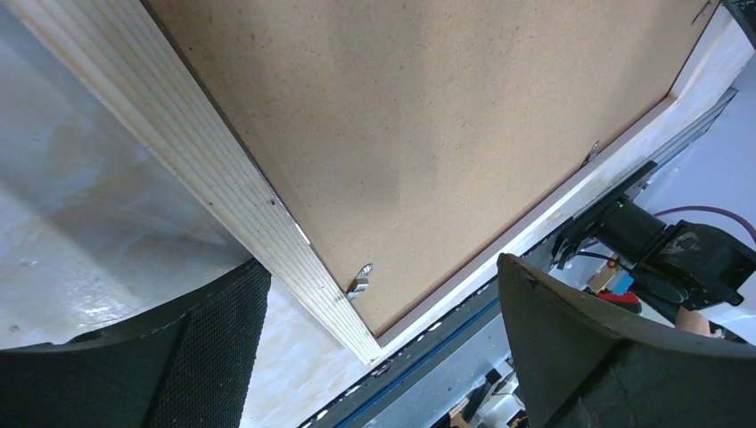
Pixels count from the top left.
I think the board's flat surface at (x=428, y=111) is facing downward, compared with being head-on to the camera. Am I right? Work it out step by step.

Normal (right, down, forward): [0.59, 0.60, -0.54]
Result: Yes.

